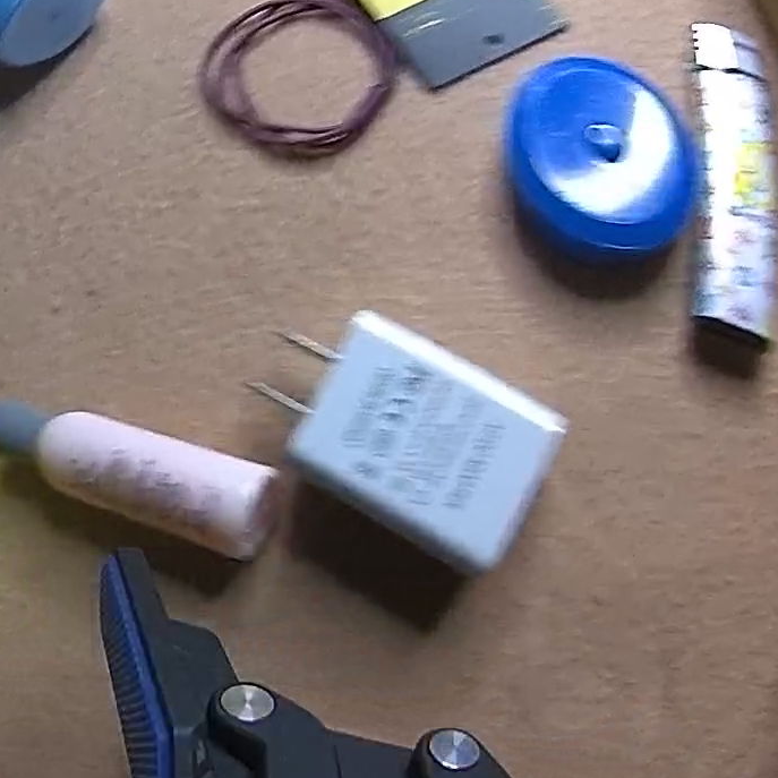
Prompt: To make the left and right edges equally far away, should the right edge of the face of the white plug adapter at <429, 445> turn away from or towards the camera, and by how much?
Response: 0 degrees

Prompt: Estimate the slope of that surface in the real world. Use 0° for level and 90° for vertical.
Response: 1 degree

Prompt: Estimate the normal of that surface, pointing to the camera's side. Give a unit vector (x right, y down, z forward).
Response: x=-0.06, y=-0.17, z=-0.98

